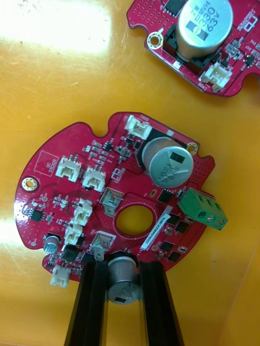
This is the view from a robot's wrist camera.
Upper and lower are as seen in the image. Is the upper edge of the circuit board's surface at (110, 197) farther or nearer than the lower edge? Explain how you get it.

Normal (right, down, forward): [0.14, 0.39, -0.91]
Result: Nearer

